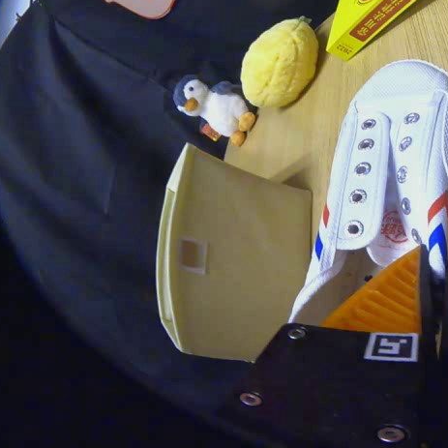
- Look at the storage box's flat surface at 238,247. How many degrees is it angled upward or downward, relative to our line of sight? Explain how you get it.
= Normal (right, down, forward): [0.31, -0.15, -0.94]
Result: Up by 6°.
